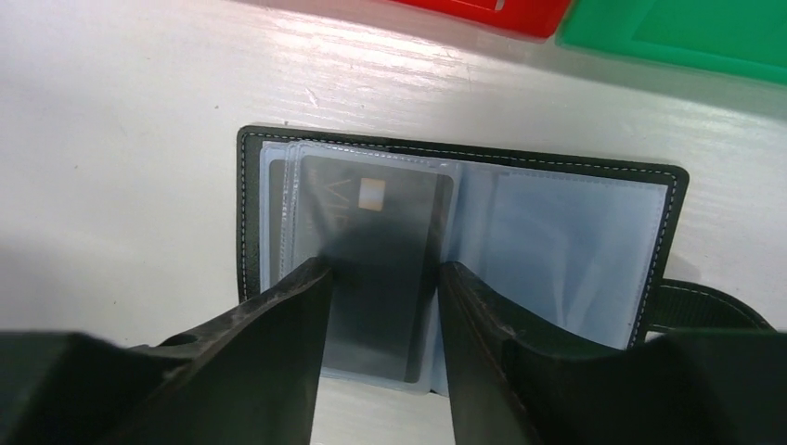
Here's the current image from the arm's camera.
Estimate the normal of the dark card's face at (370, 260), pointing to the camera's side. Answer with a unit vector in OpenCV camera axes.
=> x=-0.12, y=0.25, z=-0.96
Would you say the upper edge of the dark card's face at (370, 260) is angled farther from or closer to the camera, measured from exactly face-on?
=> closer to the camera
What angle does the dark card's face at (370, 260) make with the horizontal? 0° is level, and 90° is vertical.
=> 1°
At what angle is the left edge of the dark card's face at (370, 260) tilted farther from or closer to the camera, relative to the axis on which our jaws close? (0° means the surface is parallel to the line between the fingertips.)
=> farther from the camera by 7°
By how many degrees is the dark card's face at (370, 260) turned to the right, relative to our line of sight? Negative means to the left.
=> -11
